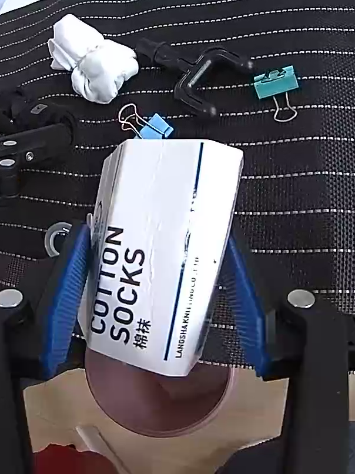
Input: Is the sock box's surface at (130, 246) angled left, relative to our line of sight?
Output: yep
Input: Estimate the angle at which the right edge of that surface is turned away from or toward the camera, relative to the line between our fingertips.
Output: toward by 25°
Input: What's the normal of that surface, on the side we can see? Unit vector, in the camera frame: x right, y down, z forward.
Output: x=-0.35, y=0.01, z=-0.93
